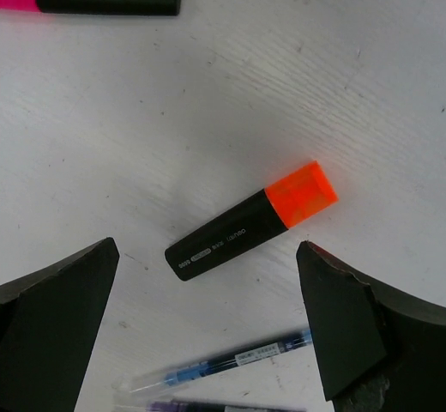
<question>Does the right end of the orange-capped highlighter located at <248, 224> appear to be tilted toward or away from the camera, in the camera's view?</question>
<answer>Toward.</answer>
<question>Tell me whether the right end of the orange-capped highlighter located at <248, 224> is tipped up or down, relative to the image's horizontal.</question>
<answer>Up.</answer>
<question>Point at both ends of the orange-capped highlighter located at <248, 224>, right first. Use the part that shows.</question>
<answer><328, 179> and <171, 268></answer>
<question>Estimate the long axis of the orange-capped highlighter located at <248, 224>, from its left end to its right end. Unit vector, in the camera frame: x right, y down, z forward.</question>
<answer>[0.82, -0.50, -0.28]</answer>
